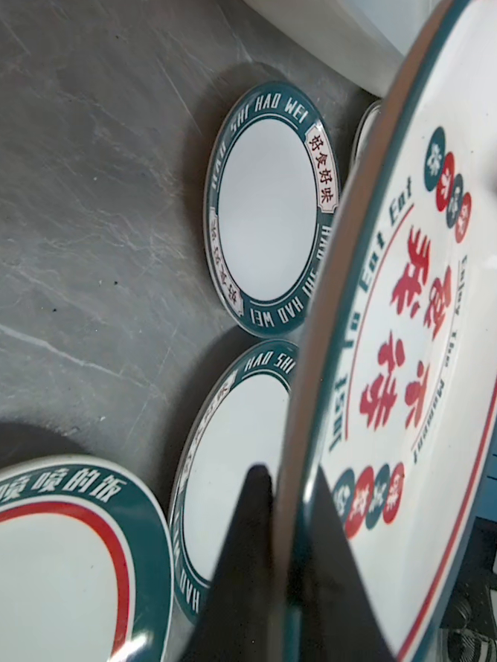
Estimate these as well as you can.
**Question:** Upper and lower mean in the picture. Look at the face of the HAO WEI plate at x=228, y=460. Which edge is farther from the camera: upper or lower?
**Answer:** Lower

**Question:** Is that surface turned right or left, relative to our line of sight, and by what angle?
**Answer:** Right by 54 degrees

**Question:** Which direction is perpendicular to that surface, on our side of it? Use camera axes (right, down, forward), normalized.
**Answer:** x=0.80, y=0.16, z=-0.58

